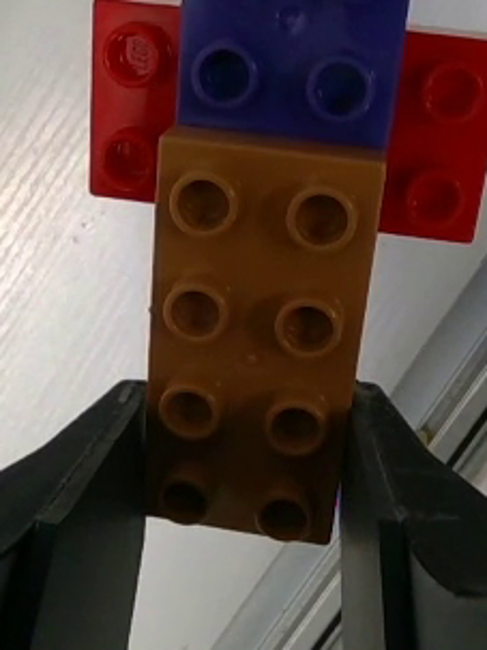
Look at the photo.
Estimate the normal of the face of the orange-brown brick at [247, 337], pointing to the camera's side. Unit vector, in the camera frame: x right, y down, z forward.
x=-0.07, y=0.35, z=-0.93
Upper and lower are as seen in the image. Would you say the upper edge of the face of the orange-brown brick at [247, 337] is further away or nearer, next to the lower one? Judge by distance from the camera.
Nearer.
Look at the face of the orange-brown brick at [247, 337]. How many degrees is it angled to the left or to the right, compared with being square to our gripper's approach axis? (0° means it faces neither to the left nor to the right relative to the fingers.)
3° to the left.
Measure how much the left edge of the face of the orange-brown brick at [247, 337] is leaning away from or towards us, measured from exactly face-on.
4° away from us.
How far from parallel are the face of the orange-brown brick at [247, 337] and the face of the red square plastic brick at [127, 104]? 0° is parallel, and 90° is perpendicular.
10°.
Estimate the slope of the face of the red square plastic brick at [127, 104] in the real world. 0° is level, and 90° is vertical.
18°.
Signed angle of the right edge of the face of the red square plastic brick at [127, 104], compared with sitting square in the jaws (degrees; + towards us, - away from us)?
11
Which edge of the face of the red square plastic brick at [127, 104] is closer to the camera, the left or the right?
The right edge.
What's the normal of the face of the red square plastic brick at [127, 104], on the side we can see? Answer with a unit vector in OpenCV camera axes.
x=-0.23, y=0.28, z=-0.93
